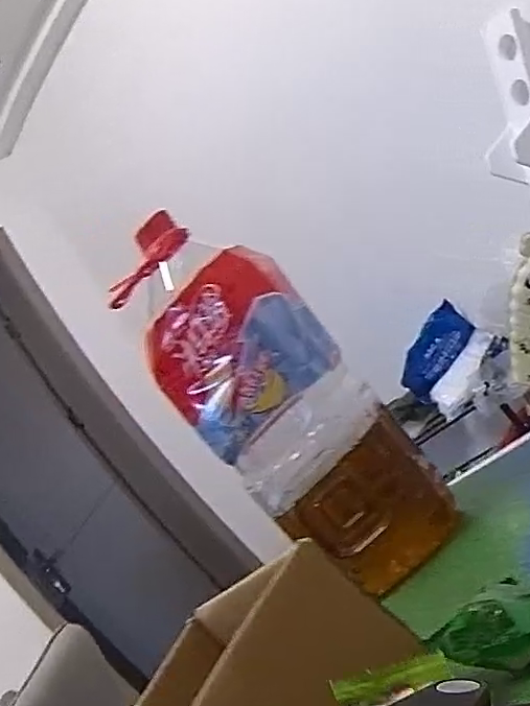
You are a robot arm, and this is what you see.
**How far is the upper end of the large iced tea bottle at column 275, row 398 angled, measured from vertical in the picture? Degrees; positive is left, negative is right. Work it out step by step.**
Ends: upper column 146, row 221; lower column 424, row 563
Result: 39

